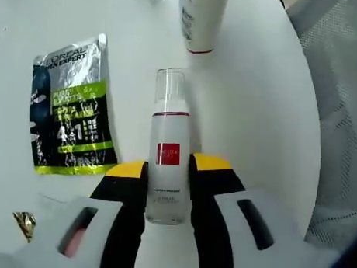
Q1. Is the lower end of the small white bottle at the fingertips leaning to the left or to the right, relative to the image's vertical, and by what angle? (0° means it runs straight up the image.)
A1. left by 2°

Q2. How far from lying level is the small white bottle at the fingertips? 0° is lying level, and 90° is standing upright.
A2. 12°

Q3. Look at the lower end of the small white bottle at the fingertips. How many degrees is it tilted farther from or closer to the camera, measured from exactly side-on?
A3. closer by 15°

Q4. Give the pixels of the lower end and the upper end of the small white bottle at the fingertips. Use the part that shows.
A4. [165, 224] and [171, 68]

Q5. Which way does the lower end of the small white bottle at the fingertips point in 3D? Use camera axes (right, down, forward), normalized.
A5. (0.00, 0.96, -0.28)

